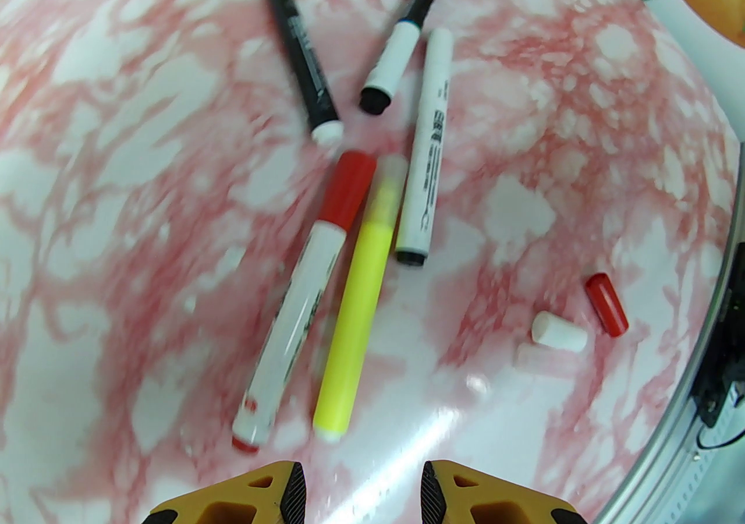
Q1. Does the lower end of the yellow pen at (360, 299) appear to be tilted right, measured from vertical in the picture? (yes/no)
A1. no

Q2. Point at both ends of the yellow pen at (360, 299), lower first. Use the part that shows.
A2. (325, 441) and (394, 156)

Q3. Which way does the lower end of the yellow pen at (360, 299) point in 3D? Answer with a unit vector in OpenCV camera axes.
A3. [-0.23, 0.95, -0.19]

